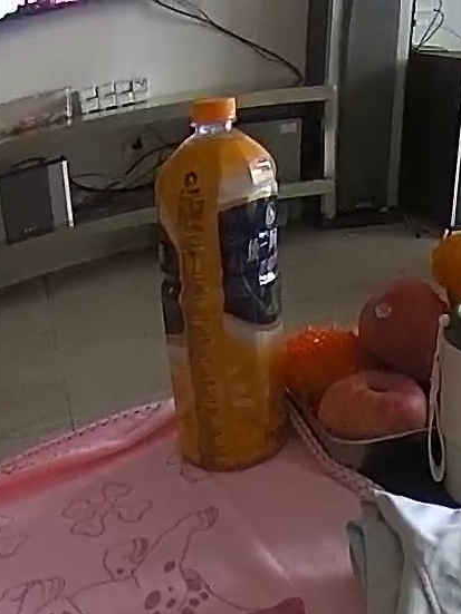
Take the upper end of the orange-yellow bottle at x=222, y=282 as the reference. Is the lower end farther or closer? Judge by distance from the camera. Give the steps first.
Ends: lower x=241, y=467; upper x=213, y=99
Axis, upper to lower (right, down, forward): x=0.11, y=0.95, z=0.30
Result: farther
